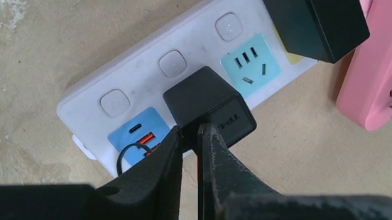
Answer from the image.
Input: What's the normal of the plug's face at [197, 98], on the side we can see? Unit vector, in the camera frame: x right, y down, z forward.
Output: [-0.44, -0.75, -0.49]
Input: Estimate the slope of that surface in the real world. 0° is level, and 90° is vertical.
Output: 84°
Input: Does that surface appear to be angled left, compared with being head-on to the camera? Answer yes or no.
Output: yes
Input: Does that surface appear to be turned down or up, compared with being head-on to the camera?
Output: up
